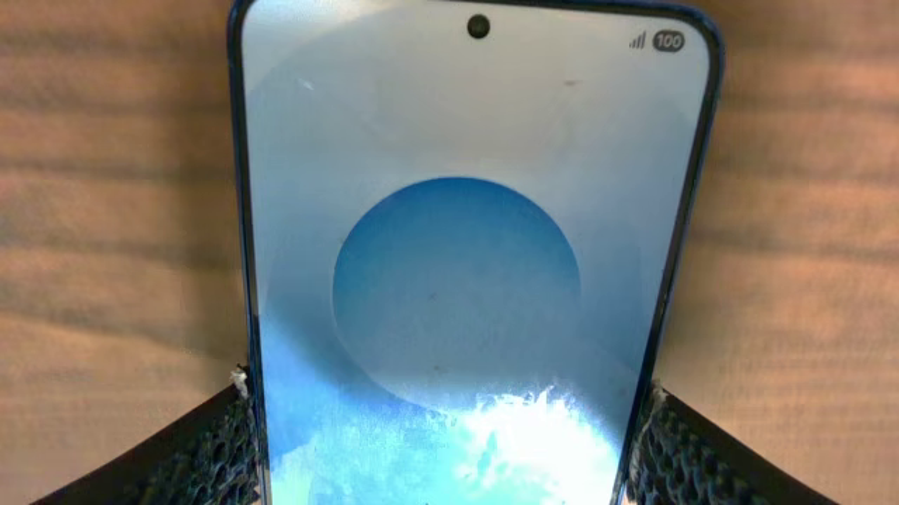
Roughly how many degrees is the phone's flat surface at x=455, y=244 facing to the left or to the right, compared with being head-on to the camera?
Right by 1°
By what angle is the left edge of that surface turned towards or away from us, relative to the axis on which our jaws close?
0°
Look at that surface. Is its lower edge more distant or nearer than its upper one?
More distant
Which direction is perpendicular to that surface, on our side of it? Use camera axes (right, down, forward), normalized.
x=0.00, y=0.30, z=-0.95
